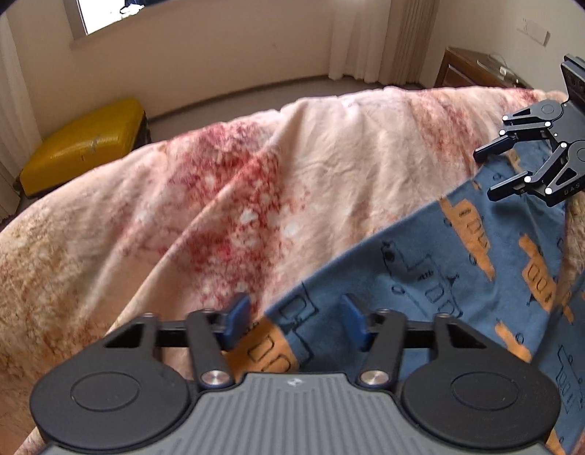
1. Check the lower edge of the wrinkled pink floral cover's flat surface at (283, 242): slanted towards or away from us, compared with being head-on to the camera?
Towards.
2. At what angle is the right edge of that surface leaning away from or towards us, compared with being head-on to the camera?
4 degrees away.
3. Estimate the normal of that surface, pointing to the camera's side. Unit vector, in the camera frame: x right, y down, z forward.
x=0.09, y=-0.47, z=-0.88
